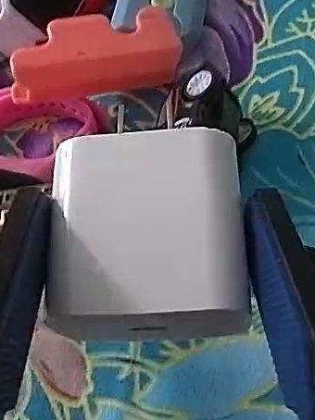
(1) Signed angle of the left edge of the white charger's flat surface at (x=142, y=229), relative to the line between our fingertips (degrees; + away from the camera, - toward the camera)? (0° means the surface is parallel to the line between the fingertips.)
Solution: 8
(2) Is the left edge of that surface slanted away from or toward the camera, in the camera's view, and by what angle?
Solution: 8° away
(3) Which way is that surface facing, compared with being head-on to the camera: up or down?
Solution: up
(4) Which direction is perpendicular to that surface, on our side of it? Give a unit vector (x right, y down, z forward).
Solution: [-0.11, -0.39, -0.91]
